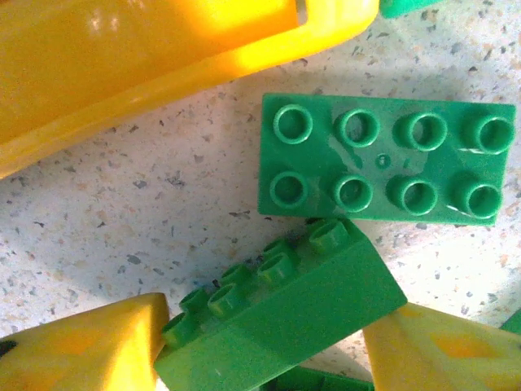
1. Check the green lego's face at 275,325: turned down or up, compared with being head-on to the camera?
Down
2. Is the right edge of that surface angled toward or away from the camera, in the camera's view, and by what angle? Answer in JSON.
{"direction": "toward", "degrees": 1}
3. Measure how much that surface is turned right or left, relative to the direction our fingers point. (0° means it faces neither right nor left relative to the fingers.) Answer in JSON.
{"direction": "left", "degrees": 2}
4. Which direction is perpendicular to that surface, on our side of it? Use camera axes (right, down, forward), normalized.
(-0.05, 0.13, -0.99)
